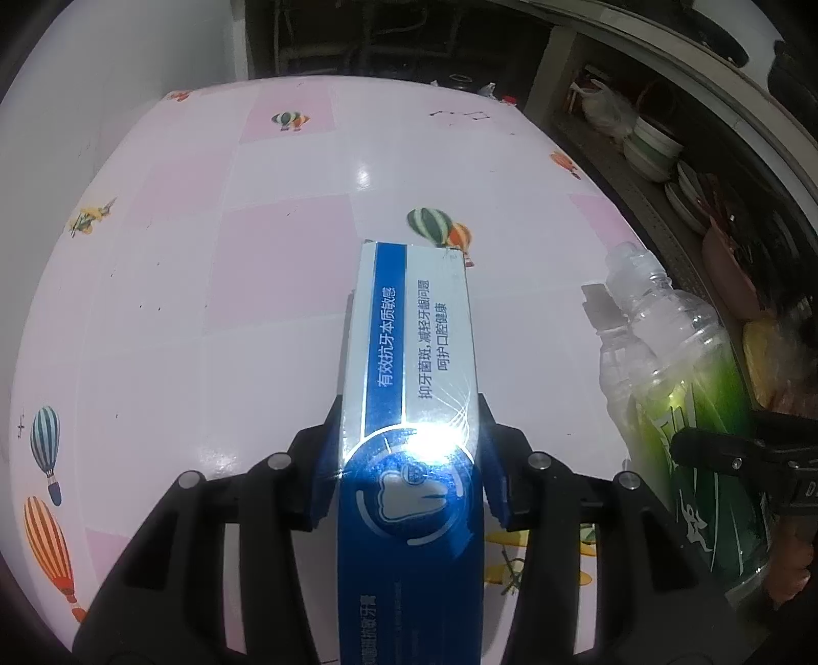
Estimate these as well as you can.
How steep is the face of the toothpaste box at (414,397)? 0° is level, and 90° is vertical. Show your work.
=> Normal (right, down, forward): x=0.12, y=-0.49, z=-0.86
Up: x=0.15, y=-0.46, z=-0.87
Result: 2°.
